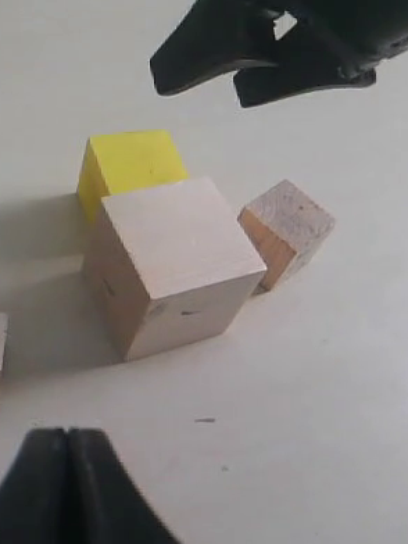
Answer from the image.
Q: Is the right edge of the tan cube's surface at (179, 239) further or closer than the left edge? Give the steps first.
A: Normal (right, down, forward): [0.30, -0.57, -0.77]
Result: Further
